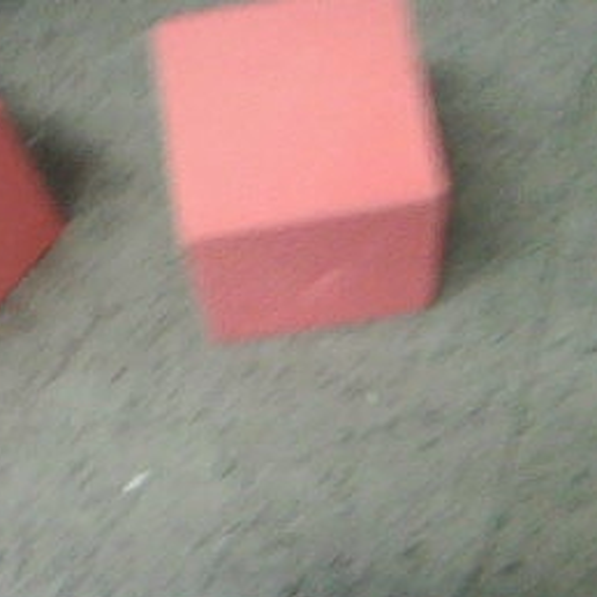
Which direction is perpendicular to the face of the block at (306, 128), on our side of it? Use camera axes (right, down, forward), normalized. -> x=-0.05, y=-0.44, z=-0.90
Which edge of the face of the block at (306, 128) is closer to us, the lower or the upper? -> Lower
